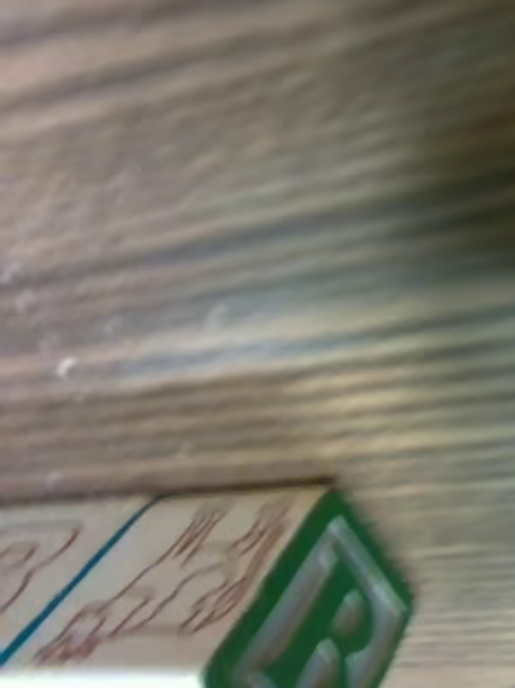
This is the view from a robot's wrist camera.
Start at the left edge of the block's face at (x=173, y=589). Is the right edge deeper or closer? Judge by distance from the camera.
Closer
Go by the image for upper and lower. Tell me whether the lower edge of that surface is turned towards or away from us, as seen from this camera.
Towards
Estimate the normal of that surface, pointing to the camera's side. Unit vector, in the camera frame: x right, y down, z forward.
[-0.42, -0.82, -0.38]
